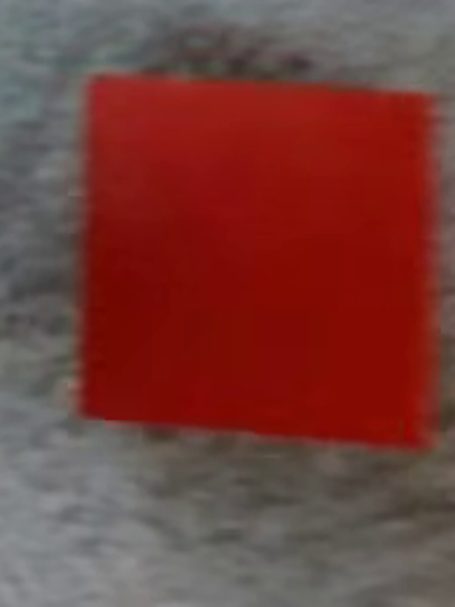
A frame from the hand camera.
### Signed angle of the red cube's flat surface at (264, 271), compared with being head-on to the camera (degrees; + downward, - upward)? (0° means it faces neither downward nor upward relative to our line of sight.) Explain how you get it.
Normal (right, down, forward): (-0.04, 0.12, -0.99)
Result: 6

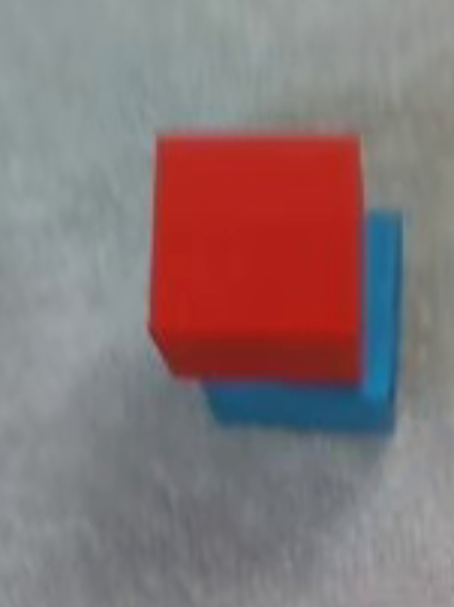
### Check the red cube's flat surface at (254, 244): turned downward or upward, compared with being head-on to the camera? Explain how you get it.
Normal (right, down, forward): (-0.07, -0.25, -0.96)
Result: Up.

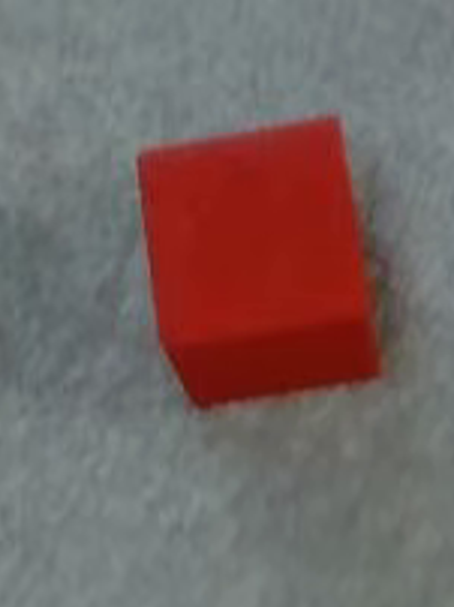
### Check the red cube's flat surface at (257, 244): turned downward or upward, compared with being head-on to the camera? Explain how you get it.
Normal (right, down, forward): (-0.13, -0.34, -0.93)
Result: Up.

